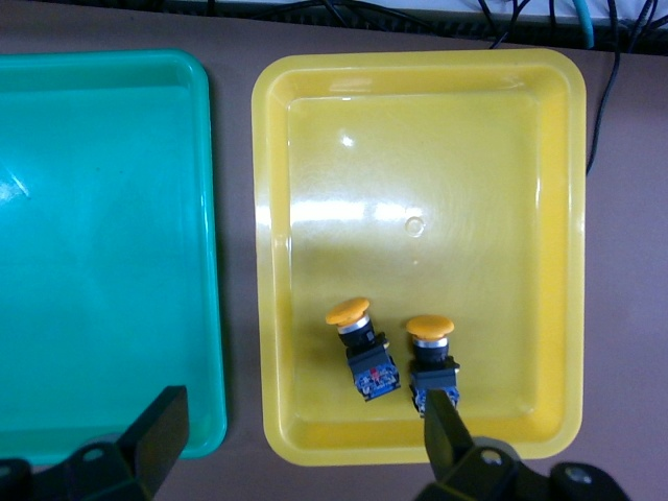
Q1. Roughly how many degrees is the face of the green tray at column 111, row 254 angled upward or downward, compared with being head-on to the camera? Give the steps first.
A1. Normal (right, down, forward): x=0.00, y=0.05, z=-1.00
Result: down by 4 degrees

